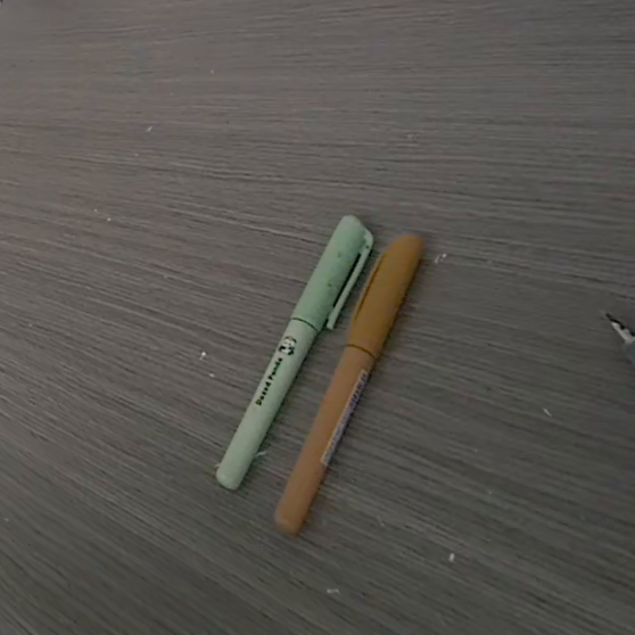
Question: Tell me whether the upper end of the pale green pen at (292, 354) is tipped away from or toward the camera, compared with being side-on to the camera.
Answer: away

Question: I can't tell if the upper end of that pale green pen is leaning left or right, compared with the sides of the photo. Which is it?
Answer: right

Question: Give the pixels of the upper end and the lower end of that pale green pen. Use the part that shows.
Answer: (364, 221) and (220, 484)

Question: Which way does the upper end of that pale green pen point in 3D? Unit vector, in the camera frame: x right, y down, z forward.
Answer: x=0.45, y=-0.82, z=0.35

